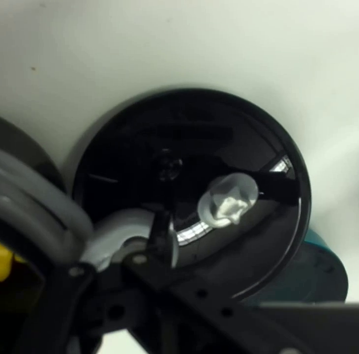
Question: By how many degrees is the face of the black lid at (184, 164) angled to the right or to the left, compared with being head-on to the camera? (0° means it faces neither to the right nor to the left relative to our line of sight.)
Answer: 5 degrees to the right.

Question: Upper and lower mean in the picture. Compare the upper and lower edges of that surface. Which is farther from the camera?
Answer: The lower edge.

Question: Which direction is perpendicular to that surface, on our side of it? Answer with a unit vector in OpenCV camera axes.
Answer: [0.08, 0.25, -0.96]

